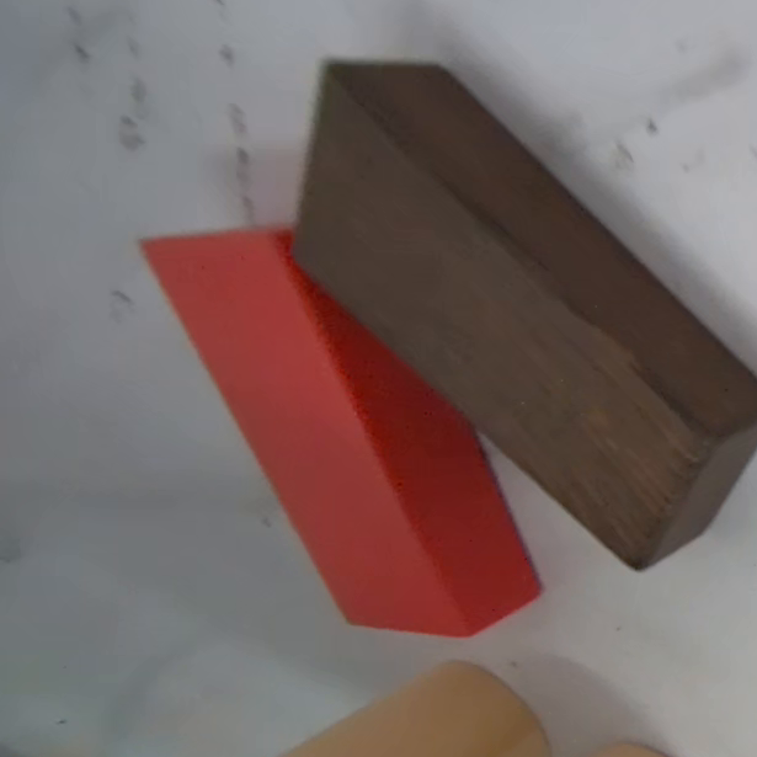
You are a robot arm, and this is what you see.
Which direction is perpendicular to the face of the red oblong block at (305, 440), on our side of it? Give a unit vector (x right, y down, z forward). x=-0.80, y=0.31, z=-0.52
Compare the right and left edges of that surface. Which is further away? Left
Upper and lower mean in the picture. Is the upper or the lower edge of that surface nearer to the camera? Upper
